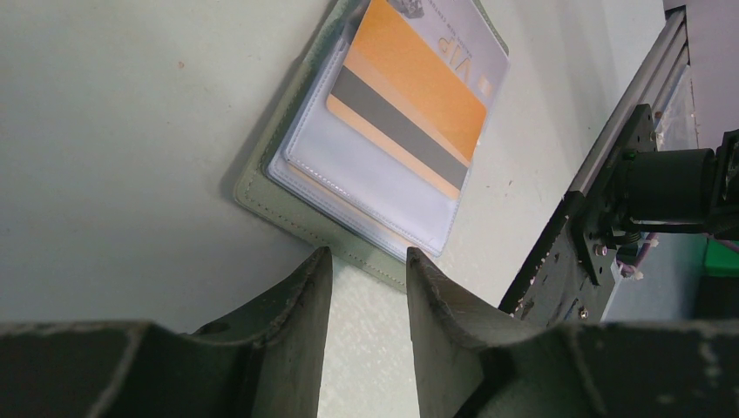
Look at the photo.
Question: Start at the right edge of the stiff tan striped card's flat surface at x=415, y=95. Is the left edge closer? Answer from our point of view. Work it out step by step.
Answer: Normal (right, down, forward): x=0.62, y=0.05, z=-0.79
Result: yes

